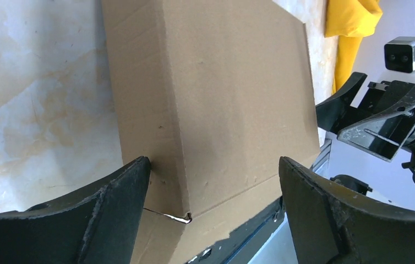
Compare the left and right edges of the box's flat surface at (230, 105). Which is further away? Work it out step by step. Normal (right, down, forward): x=0.74, y=-0.08, z=-0.67
Result: The right edge
